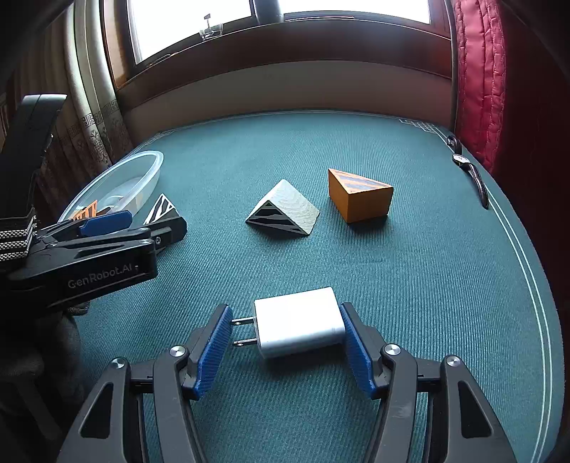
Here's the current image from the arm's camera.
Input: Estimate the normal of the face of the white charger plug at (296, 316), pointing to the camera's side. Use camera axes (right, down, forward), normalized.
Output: [-0.03, -0.71, -0.70]
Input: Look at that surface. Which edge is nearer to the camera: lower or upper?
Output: the lower edge
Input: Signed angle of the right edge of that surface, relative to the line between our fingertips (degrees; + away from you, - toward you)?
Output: -2
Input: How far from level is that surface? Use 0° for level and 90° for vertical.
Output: 5 degrees
